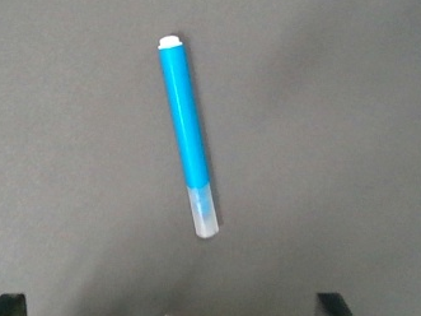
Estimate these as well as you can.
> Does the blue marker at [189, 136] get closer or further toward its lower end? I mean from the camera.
Further.
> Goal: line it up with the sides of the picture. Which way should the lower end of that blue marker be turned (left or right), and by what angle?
Turn it 11 degrees left.
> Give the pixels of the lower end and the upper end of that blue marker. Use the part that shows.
[208, 237] and [169, 35]
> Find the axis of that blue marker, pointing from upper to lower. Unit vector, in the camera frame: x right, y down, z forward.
(0.18, 0.95, 0.27)
